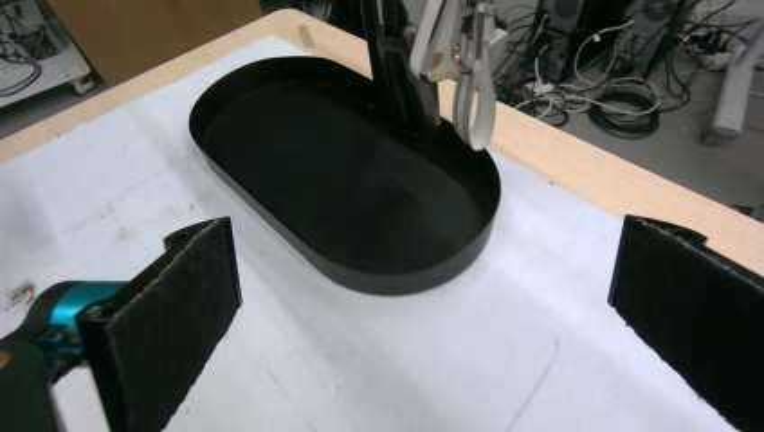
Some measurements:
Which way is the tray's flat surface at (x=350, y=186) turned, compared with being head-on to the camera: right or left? left
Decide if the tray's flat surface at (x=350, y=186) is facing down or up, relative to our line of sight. up
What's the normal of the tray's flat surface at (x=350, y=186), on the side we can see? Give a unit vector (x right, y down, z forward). x=-0.08, y=-0.60, z=-0.80
